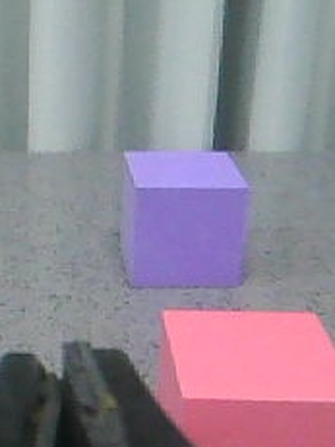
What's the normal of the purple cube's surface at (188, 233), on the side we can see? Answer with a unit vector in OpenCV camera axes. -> x=0.16, y=0.41, z=-0.90
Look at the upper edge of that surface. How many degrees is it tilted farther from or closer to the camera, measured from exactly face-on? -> closer by 25 deg
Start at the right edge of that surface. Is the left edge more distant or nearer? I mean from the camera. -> nearer
